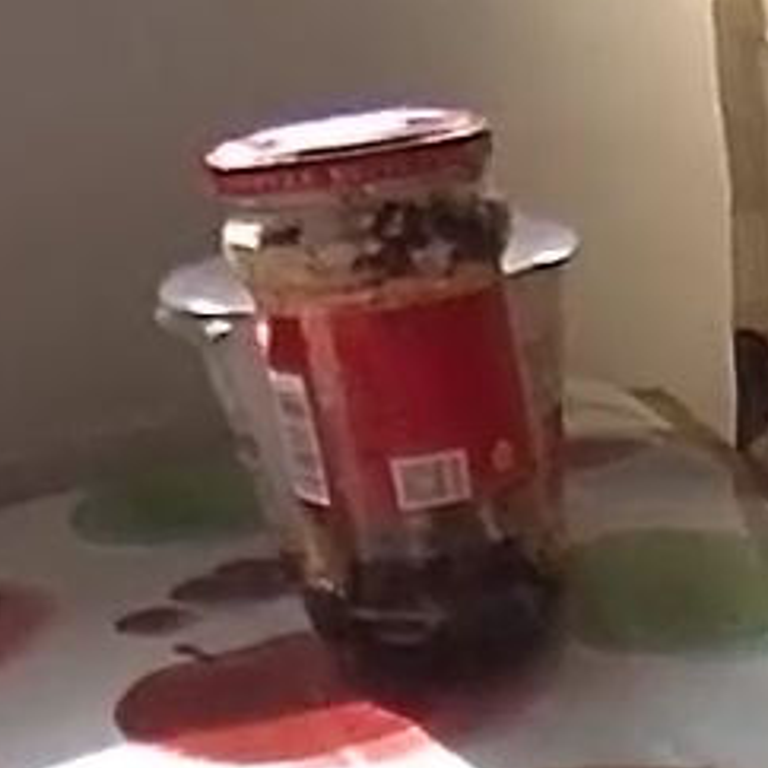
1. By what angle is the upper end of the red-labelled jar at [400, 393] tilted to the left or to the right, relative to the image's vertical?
Left by 8°.
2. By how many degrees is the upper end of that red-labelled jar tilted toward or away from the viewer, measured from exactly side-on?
Toward by 15°.
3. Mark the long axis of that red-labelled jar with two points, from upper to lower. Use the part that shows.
[357, 110] and [436, 679]
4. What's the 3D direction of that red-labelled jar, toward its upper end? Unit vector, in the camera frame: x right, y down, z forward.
(-0.11, -0.96, -0.24)
